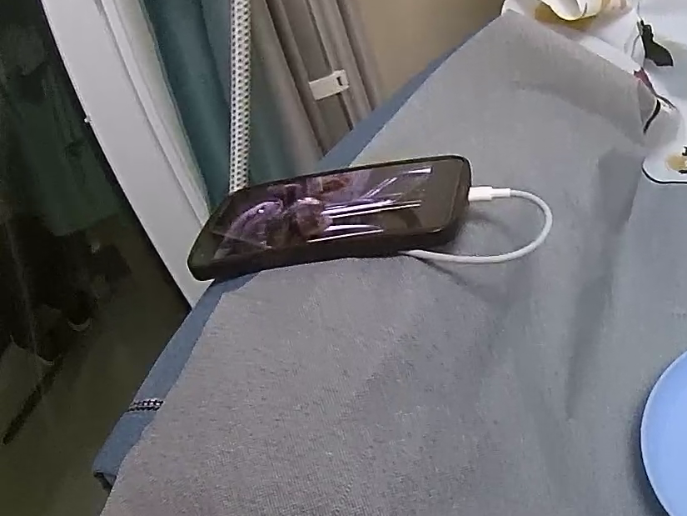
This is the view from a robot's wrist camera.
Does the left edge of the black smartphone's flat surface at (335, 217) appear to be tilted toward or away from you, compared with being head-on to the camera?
away from me

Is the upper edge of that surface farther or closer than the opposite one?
farther

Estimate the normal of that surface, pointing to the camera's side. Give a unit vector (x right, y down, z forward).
(-0.28, -0.77, -0.58)

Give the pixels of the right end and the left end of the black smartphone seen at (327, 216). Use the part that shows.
(472, 193) and (185, 250)

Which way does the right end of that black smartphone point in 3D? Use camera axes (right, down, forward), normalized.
(0.95, -0.14, -0.27)

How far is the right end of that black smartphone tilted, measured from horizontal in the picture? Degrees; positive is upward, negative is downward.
11

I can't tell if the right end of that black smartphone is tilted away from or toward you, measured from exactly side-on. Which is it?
toward me

